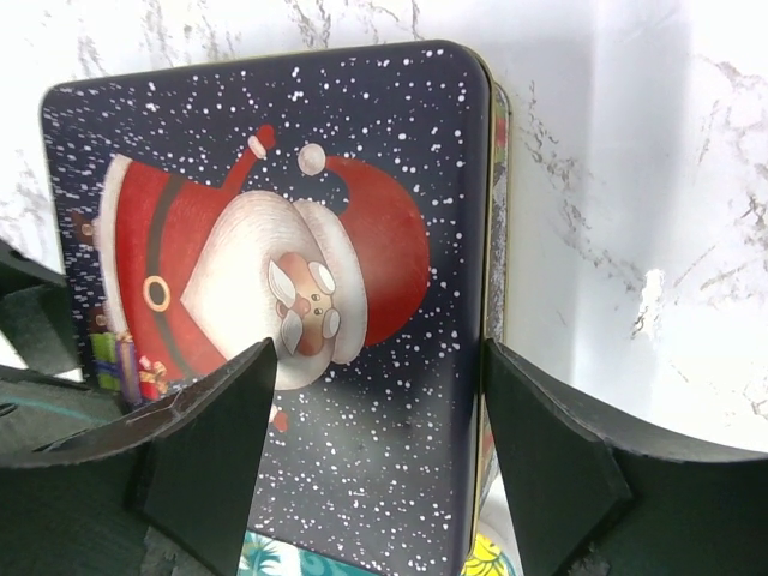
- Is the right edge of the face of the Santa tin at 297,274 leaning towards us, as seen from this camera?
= yep
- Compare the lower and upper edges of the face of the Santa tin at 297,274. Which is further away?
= lower
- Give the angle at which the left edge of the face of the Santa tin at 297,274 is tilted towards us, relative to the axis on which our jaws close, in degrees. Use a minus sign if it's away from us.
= -22
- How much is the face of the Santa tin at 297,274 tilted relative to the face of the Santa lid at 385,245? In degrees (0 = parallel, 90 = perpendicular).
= 1 degree
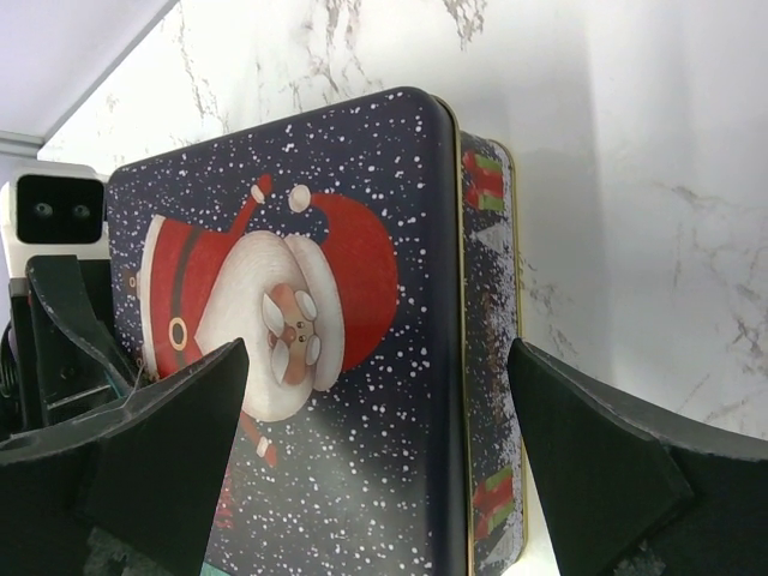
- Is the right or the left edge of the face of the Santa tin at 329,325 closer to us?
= right
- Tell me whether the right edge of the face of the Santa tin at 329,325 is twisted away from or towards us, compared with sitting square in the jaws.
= towards
